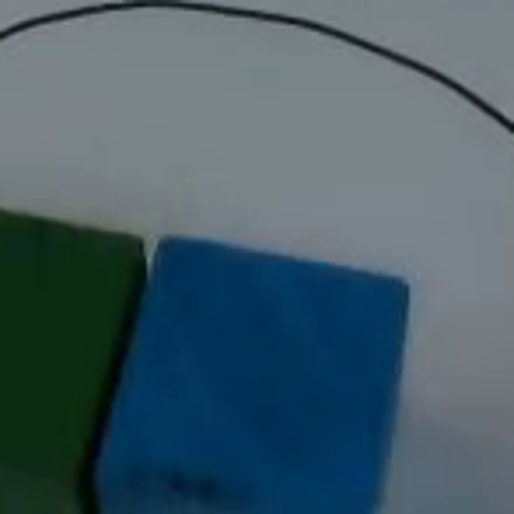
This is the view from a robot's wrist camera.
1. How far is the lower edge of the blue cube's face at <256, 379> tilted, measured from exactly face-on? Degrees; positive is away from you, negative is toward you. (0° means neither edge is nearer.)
-25
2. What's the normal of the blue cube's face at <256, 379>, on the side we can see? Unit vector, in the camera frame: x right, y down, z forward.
[0.00, -0.47, -0.88]
